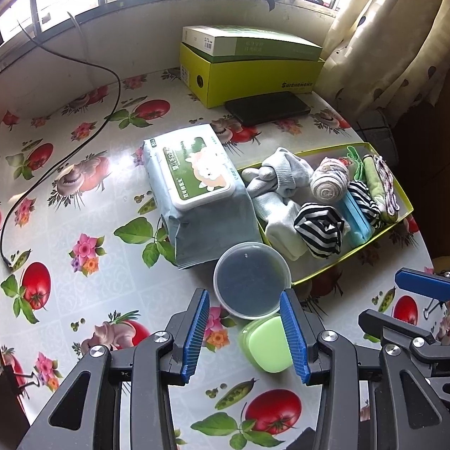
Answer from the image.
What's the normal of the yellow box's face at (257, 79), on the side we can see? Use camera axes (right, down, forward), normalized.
[0.48, 0.82, -0.31]
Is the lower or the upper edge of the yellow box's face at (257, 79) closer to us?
The upper edge
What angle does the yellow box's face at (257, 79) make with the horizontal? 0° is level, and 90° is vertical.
90°
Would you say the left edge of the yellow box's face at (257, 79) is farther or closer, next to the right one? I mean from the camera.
Closer
